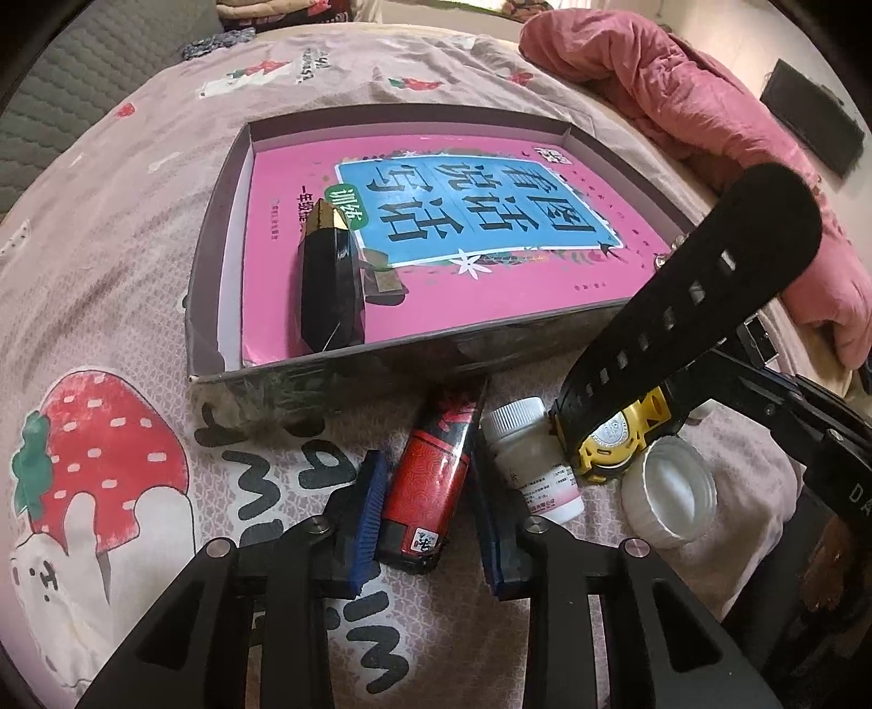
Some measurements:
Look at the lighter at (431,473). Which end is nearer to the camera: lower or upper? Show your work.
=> Ends: upper (461,375); lower (400,570)
Axis, lower to upper (right, down, forward): x=0.28, y=-0.80, z=0.54
Result: lower
